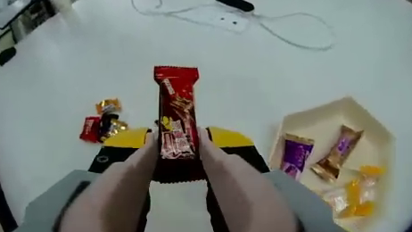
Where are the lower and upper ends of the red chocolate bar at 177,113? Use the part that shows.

179,159 and 176,66

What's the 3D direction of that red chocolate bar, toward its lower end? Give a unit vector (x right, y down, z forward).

x=0.12, y=0.91, z=-0.39

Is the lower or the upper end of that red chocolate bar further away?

the upper end

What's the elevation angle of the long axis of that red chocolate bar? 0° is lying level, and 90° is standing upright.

6°

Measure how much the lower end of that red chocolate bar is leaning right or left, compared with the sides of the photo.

right by 2°

